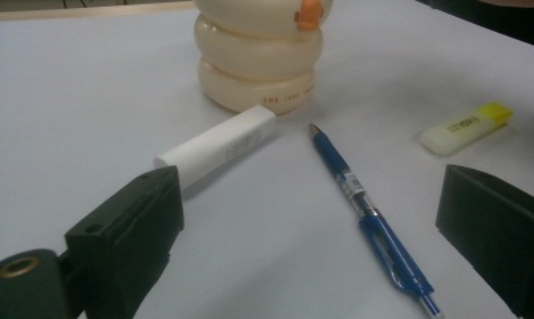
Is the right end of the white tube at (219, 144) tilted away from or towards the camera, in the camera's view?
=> Away from the camera.
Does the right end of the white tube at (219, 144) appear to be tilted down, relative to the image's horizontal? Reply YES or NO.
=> NO
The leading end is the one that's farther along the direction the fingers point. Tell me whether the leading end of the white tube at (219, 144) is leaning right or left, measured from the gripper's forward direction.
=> Right.
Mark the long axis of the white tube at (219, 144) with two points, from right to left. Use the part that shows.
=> (273, 112) and (161, 179)
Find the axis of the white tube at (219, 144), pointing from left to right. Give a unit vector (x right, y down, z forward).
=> x=0.63, y=-0.47, z=0.61
